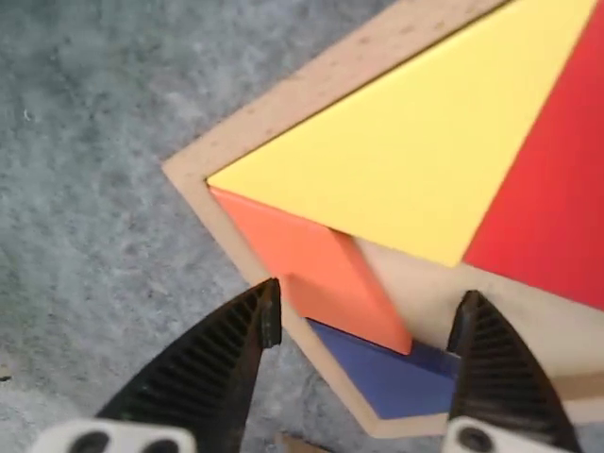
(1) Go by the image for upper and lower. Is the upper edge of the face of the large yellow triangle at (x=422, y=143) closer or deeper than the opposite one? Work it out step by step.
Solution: Normal (right, down, forward): (-0.35, 0.52, -0.78)
Result: closer
